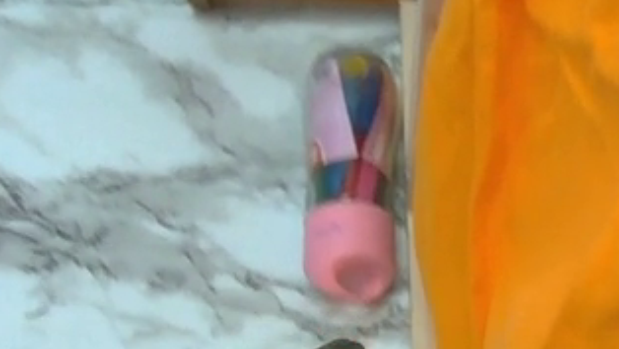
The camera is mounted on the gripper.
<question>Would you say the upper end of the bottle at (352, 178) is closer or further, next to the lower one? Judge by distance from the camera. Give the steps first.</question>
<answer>Ends: upper (351, 48); lower (353, 307)
Axis, lower to upper (right, down, forward): [0.03, -0.87, 0.49]
Result: Further.</answer>
